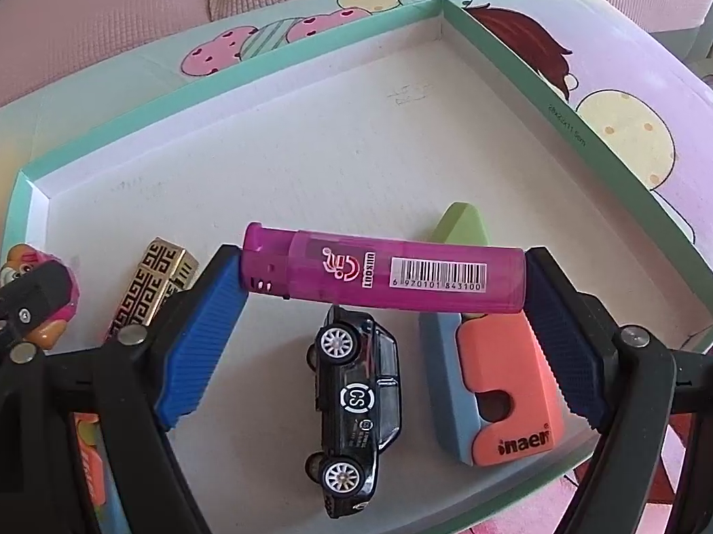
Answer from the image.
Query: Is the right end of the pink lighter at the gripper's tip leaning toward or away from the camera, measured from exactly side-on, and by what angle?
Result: 0°
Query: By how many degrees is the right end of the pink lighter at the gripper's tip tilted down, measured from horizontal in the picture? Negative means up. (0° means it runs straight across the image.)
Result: 6
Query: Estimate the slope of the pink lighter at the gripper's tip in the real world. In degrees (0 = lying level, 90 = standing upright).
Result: 8°
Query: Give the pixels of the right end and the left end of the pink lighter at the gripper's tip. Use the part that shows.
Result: (525, 283) and (241, 255)
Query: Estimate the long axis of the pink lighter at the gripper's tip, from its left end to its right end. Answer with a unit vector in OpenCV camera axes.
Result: x=0.99, y=0.11, z=-0.07
